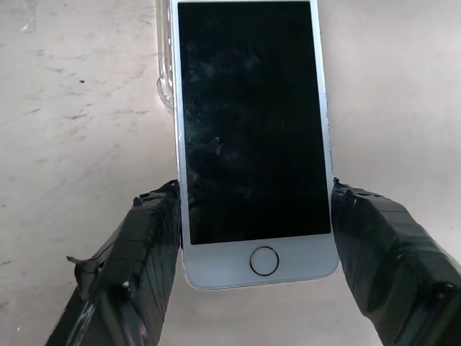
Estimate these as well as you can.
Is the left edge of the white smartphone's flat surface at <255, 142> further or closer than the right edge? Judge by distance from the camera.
Closer
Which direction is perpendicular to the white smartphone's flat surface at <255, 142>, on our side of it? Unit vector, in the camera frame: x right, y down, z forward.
x=0.08, y=-0.05, z=-1.00
